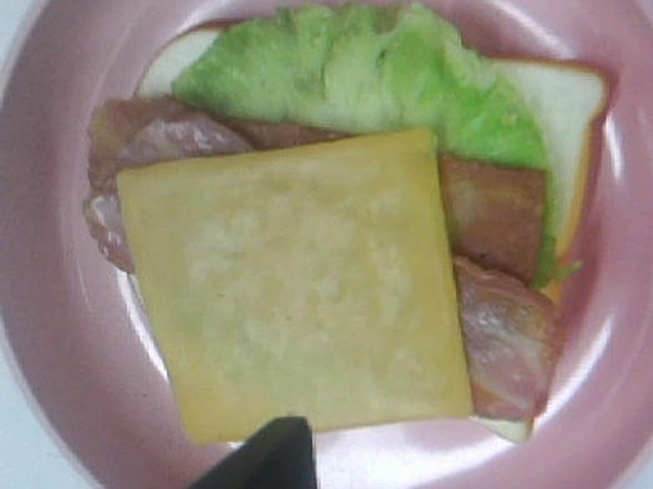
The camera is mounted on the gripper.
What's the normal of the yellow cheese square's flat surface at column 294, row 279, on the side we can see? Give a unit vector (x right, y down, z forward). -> [-0.27, 0.19, -0.94]
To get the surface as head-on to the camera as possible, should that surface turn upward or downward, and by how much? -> Turn it 14° up.
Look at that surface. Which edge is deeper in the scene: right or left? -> Left.
